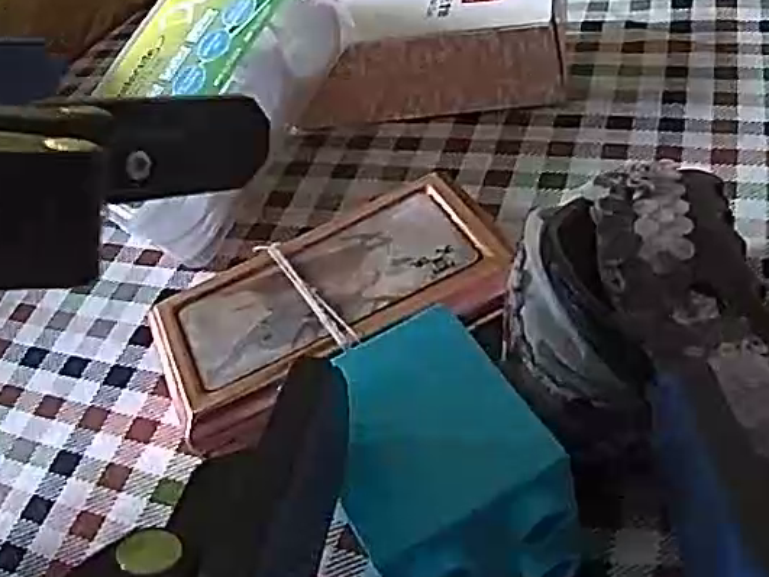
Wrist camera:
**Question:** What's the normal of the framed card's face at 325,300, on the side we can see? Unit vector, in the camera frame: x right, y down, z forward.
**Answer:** x=-0.24, y=-0.69, z=-0.69

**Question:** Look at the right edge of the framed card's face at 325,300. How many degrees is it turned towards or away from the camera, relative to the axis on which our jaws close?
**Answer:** Towards the camera by 9°

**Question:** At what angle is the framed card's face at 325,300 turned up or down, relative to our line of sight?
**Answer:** Up by 45°

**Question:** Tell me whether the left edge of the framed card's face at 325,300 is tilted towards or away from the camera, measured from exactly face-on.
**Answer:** Away from the camera

